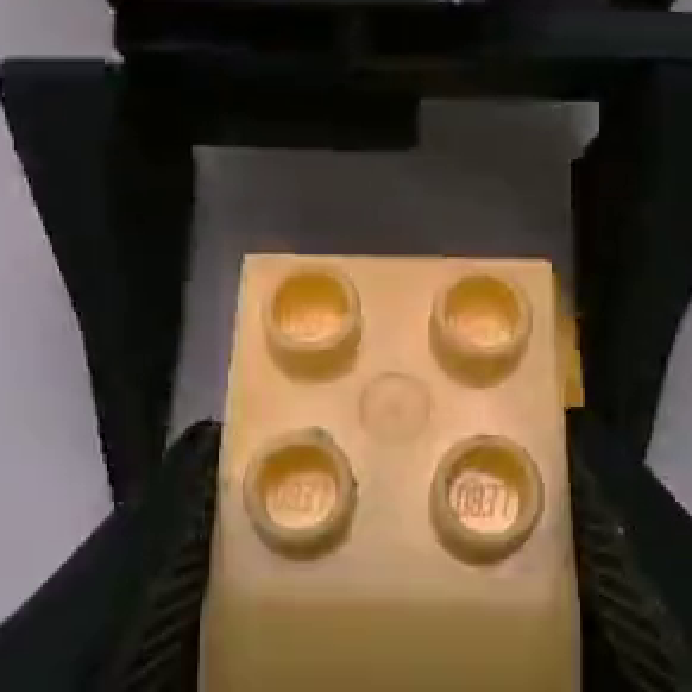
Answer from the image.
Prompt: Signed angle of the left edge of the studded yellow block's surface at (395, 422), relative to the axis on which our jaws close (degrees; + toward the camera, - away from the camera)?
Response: 0

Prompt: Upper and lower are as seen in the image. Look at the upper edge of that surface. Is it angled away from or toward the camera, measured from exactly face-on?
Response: away from the camera

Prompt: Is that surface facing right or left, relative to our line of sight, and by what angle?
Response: 0 degrees

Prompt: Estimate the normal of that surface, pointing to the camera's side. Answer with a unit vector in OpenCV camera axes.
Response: x=-0.05, y=-0.32, z=-0.95

